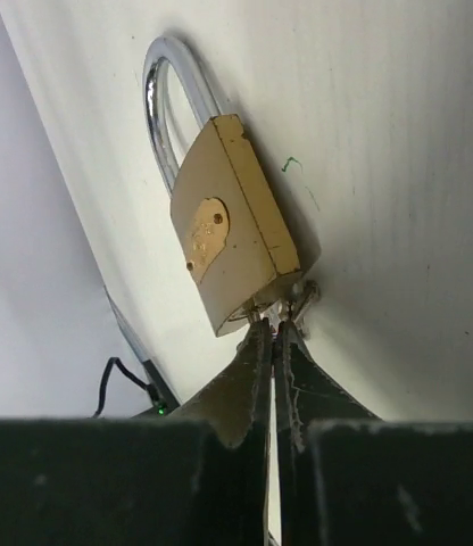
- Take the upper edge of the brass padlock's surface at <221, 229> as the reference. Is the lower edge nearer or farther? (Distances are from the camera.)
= farther
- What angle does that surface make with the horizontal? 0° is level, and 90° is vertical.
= 16 deg
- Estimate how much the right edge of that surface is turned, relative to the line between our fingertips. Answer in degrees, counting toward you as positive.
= 52
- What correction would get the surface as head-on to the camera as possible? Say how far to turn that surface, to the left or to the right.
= turn it right by 59 deg
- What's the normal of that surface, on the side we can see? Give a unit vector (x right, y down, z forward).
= [-0.84, 0.18, -0.52]
